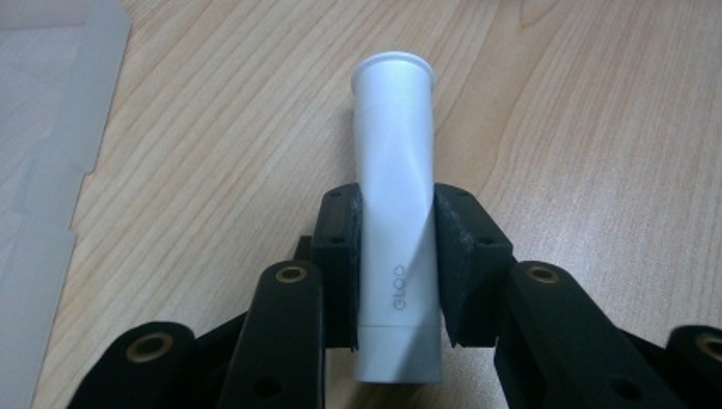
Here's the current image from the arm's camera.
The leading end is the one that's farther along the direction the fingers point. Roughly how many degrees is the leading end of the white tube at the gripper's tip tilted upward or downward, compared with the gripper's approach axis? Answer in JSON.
{"direction": "up", "degrees": 55}
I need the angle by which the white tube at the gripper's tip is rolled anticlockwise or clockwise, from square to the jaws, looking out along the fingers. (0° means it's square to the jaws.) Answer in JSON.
{"direction": "anticlockwise", "degrees": 1}
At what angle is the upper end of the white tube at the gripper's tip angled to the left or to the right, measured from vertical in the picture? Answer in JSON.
{"direction": "left", "degrees": 2}
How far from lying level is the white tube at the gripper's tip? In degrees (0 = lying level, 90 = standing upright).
7 degrees
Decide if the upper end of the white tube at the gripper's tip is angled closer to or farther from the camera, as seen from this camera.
farther
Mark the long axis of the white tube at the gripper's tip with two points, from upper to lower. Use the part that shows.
(x=391, y=51) and (x=402, y=383)
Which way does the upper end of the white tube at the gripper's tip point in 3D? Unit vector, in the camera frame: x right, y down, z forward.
[-0.01, -0.96, 0.29]
